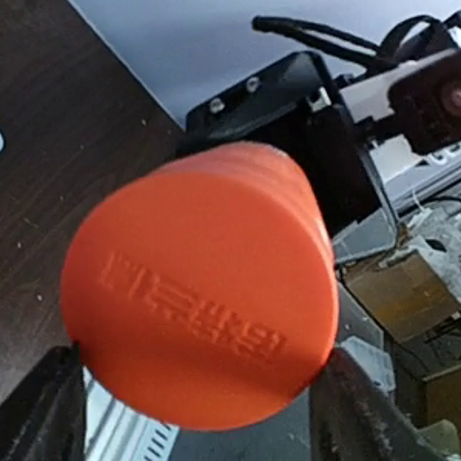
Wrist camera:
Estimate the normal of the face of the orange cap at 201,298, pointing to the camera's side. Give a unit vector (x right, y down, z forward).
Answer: (-0.08, 0.21, -0.97)
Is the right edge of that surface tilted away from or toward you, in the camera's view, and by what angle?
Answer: 8 deg toward me
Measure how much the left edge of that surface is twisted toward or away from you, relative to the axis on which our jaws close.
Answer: 8 deg away from me
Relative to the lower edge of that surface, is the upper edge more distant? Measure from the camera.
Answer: no
